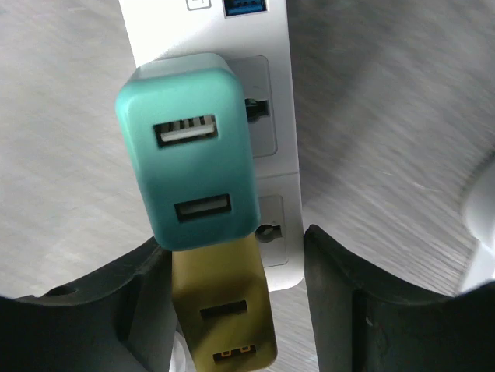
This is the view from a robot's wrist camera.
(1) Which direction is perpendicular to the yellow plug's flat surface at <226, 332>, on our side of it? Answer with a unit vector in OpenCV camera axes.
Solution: [0.18, 0.36, -0.91]
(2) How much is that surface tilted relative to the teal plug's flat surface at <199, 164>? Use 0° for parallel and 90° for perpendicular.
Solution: 3°
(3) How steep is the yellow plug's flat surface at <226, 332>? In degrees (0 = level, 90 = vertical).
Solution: 12°
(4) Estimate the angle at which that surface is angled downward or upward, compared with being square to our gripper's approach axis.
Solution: up by 28°
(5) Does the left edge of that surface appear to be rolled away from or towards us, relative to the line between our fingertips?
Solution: towards
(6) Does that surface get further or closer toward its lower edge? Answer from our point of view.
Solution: further
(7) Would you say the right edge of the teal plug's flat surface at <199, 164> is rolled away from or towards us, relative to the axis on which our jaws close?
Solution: away
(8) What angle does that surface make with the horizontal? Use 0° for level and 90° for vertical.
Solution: 11°
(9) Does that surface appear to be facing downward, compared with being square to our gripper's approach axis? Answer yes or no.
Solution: no
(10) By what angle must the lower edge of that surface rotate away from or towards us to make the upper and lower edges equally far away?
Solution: turn it towards us by 21°
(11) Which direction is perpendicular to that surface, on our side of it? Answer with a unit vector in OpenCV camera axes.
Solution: [0.20, 0.41, -0.89]
